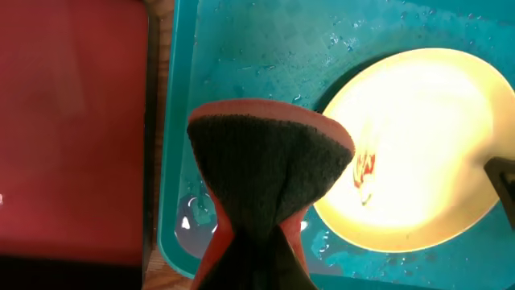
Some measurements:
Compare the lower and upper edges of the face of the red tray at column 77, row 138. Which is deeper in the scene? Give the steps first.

Normal (right, down, forward): [0.01, 0.29, -0.96]
Result: Lower

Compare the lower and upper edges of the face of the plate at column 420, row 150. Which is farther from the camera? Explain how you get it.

Normal (right, down, forward): [0.00, 0.31, -0.95]
Result: Lower

